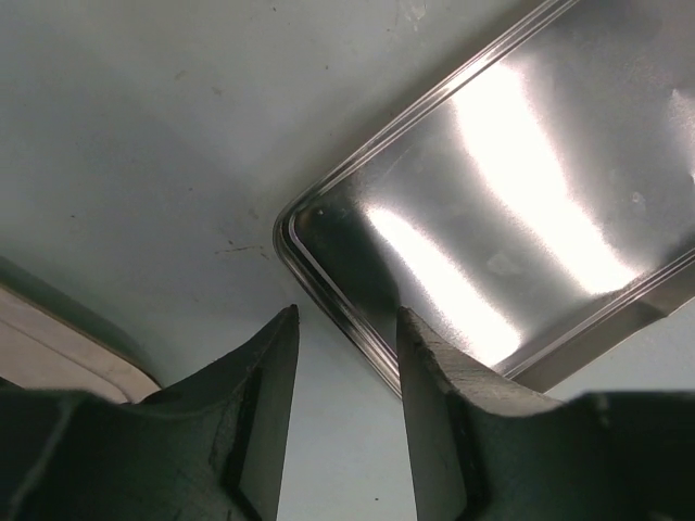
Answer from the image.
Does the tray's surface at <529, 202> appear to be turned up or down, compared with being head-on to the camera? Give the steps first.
Normal (right, down, forward): [0.12, 0.36, -0.92]
Result: down
